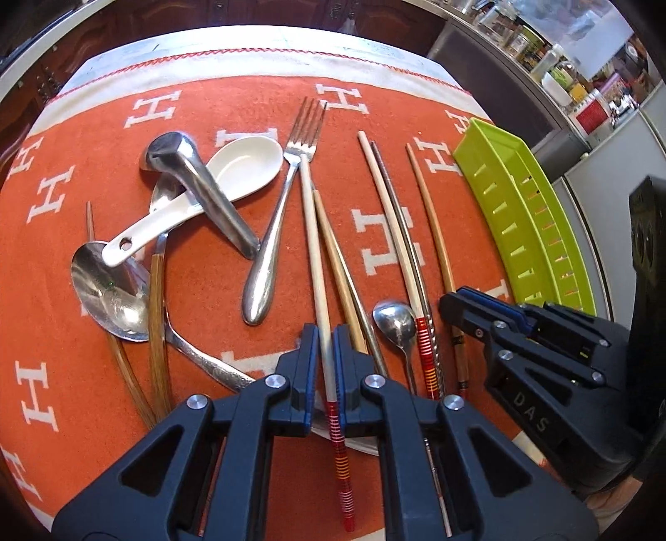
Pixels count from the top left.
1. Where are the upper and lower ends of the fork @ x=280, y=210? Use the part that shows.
x=318, y=98 and x=250, y=325
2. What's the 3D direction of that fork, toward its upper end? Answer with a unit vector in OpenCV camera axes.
[0.15, -0.92, 0.37]
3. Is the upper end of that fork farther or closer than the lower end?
Farther.
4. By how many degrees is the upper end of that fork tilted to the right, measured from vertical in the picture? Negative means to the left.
17
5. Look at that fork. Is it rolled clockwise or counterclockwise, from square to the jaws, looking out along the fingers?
Clockwise.
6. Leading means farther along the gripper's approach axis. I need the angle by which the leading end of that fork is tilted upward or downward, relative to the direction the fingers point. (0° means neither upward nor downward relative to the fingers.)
51° upward.
